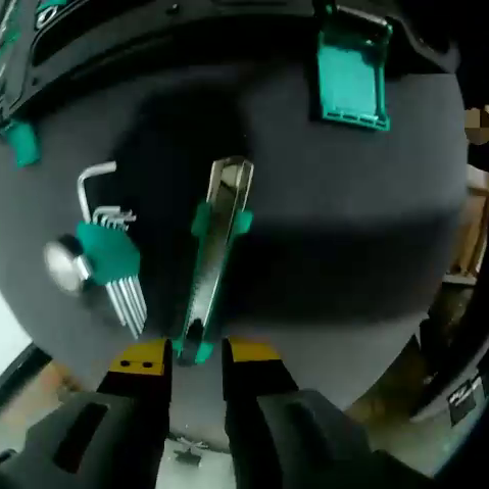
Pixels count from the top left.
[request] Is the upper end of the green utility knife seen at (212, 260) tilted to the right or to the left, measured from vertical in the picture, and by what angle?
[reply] 13 deg to the right
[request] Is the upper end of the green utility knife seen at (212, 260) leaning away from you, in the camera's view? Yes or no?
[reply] no
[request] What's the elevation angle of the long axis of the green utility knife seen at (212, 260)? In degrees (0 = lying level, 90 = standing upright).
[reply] 4 deg
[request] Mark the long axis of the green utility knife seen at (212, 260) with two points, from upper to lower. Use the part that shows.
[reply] (233, 155) and (186, 364)
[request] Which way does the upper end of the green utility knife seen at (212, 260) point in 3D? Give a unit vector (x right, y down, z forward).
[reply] [0.25, -0.90, -0.35]
